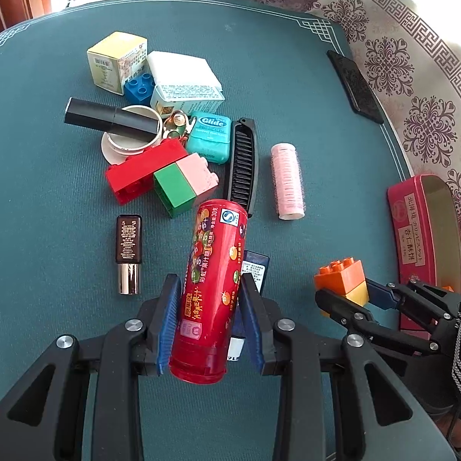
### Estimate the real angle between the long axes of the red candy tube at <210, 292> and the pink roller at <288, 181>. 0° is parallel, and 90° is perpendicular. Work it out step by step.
Ends: upper <222, 199>; lower <197, 383>
Axis, lower to upper (right, down, forward): [0.11, -0.97, 0.22]
Other ends: upper <280, 143>; lower <293, 219>
Other axis, lower to upper: [-0.06, -0.98, 0.21]
Result: 10 deg

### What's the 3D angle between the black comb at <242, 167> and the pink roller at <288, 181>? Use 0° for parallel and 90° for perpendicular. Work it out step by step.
Ends: lower <239, 217>; upper <244, 118>
Axis, upper to lower (right, down, forward): [-0.08, 0.97, -0.23]
Other ends: upper <280, 143>; lower <293, 219>
Other axis, lower to upper: [-0.06, -0.98, 0.21]
Result: 8 deg

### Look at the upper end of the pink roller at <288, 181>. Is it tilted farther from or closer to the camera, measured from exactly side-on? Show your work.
Ends: upper <280, 143>; lower <293, 219>
Axis, lower to upper (right, down, forward): [-0.06, -0.98, 0.21]
Result: Farther

